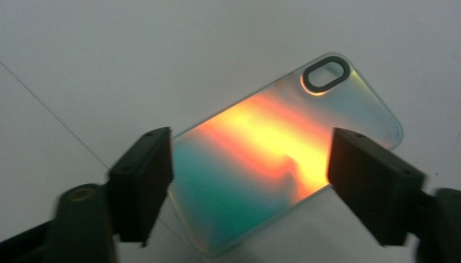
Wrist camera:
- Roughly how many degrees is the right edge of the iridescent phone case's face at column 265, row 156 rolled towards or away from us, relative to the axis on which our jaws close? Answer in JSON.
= {"direction": "towards", "degrees": 4}
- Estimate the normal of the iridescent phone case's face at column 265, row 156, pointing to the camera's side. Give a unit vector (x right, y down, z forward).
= (-0.05, -0.22, -0.97)
